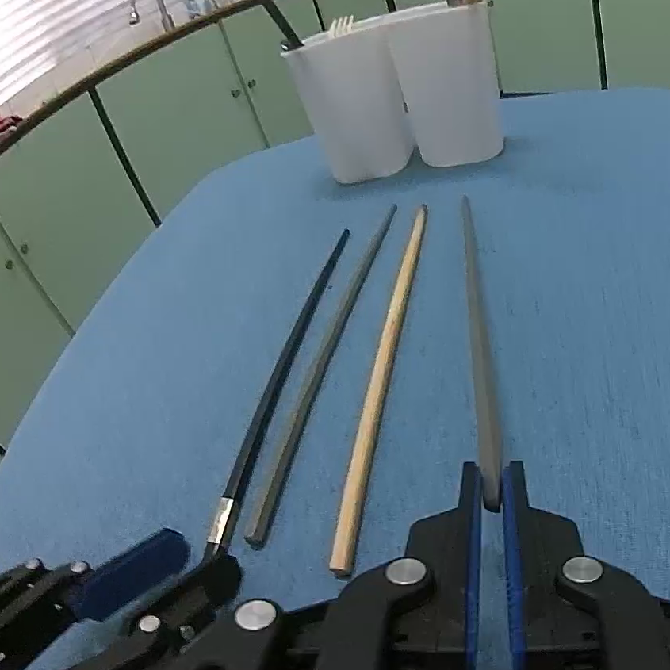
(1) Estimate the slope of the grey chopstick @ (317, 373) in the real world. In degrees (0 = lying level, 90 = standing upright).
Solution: 0°
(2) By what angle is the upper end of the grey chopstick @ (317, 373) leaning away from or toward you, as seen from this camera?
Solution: 43° away
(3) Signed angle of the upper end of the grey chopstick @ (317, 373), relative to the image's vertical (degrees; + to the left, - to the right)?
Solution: -22
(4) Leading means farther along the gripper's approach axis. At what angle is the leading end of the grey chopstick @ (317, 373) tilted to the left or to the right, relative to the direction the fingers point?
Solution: 6° right
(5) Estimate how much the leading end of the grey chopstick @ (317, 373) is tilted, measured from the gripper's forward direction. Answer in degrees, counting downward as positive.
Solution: -31
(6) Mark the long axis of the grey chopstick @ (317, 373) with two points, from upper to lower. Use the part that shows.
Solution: (394, 204) and (254, 547)
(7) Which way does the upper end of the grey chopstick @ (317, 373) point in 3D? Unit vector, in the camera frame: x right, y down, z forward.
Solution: [0.30, -0.69, 0.66]
